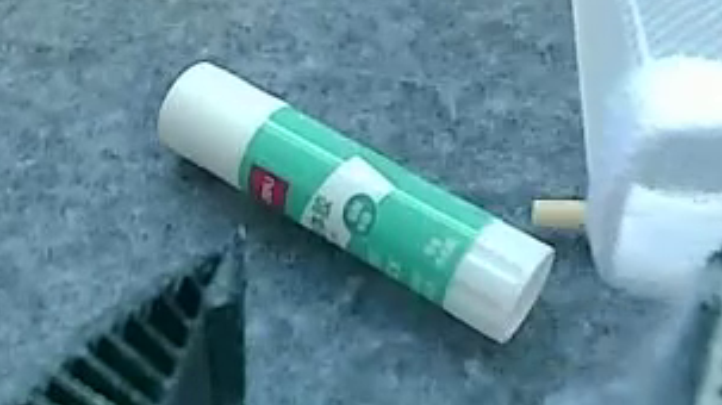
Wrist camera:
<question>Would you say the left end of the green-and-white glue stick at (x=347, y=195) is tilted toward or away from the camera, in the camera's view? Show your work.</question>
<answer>Ends: left (x=170, y=90); right (x=531, y=305)
Axis, right to left (right, down, forward): x=-0.80, y=-0.47, z=0.36
Result: Away</answer>
